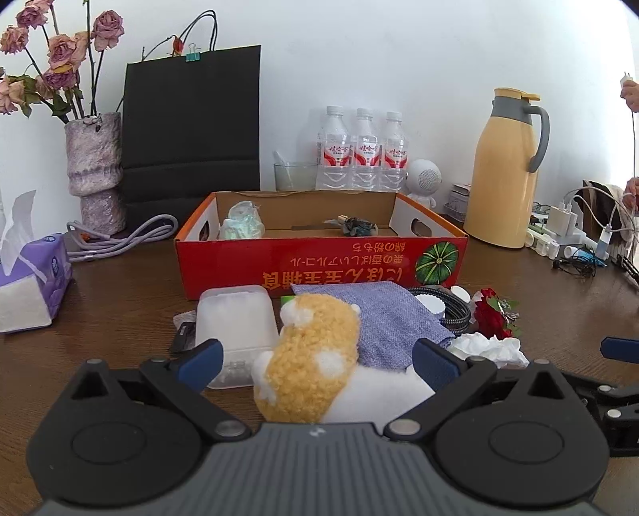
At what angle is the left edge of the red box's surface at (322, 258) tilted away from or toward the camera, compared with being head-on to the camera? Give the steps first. Normal (right, down, forward): (0.15, 0.46, -0.87)
Result: Toward the camera by 10 degrees
